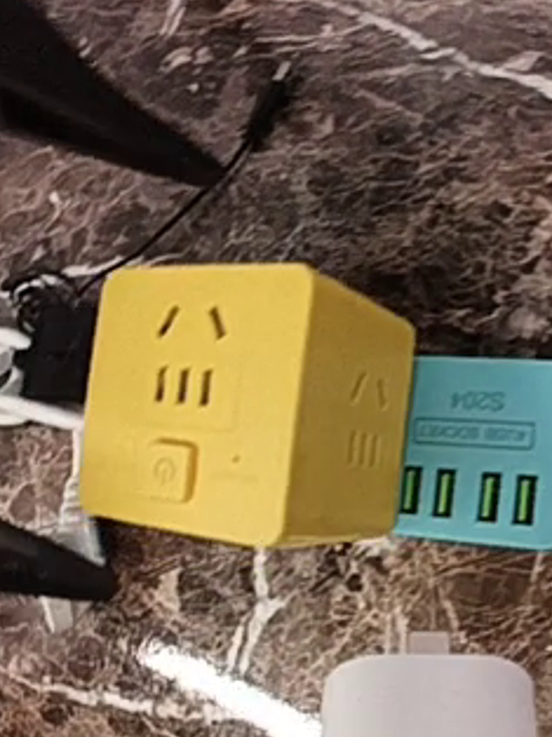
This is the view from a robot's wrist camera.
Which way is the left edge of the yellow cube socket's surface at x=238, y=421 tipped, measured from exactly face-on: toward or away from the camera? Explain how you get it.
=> Normal (right, down, forward): (-0.50, -0.18, -0.85)
Result: away
